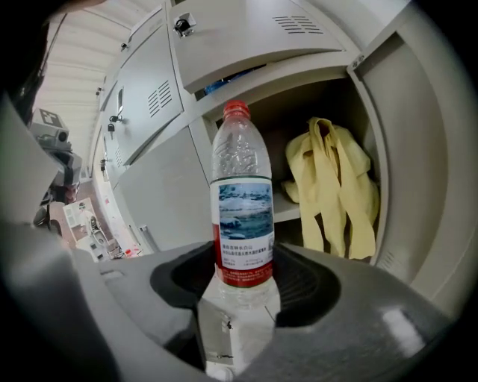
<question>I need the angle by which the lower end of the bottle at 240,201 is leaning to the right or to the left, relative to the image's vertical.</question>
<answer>2° right</answer>
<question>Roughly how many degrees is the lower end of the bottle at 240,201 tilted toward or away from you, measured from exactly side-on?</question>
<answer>7° toward</answer>
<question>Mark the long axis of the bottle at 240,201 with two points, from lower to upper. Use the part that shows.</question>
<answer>245,308 and 236,100</answer>
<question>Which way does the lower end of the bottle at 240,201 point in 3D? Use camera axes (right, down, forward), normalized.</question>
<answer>[0.04, 0.99, -0.15]</answer>
